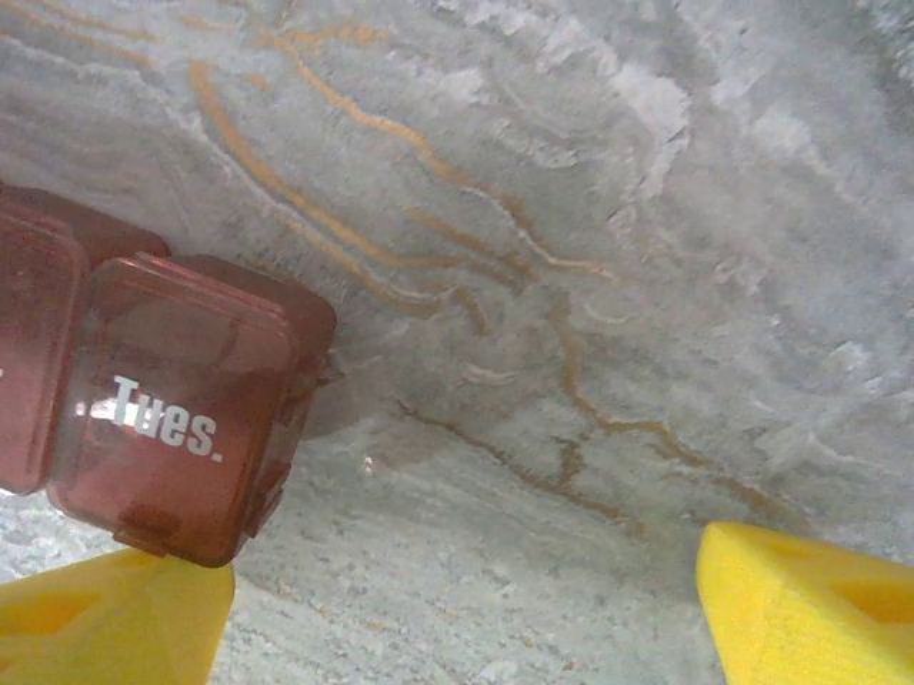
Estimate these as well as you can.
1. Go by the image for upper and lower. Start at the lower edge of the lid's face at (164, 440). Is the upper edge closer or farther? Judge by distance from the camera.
closer
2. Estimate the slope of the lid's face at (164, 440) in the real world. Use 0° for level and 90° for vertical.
1°
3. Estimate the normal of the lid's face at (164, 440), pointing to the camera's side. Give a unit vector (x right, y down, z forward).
(-0.06, 0.24, -0.97)
